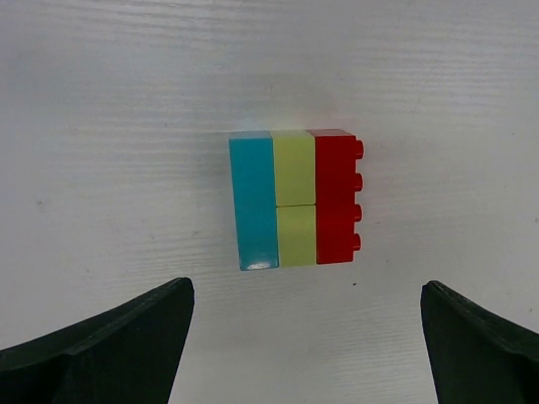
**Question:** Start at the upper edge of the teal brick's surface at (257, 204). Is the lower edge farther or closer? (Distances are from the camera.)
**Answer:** Farther

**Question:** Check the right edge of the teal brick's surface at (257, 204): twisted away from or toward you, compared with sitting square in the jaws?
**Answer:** Away

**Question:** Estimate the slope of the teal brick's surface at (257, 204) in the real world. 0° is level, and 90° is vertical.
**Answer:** 0°

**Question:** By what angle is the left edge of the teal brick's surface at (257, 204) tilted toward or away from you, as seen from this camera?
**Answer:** 2° toward

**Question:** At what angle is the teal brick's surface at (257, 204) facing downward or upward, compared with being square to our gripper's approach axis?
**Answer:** 29° up

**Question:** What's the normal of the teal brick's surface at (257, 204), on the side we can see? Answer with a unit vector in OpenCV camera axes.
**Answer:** x=0.06, y=0.26, z=-0.96

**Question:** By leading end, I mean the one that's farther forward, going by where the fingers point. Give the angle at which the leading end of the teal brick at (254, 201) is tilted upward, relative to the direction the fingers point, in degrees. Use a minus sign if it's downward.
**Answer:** 61

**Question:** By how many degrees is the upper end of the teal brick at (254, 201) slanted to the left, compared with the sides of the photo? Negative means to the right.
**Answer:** 5

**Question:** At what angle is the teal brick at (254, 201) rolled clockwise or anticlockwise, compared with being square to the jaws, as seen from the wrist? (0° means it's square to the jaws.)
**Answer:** 2° anticlockwise

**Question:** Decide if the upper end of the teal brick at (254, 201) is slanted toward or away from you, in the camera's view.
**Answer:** Toward

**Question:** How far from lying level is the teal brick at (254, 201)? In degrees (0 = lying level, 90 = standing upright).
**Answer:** 0°

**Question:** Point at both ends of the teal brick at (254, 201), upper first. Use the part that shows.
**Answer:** (248, 132) and (260, 269)

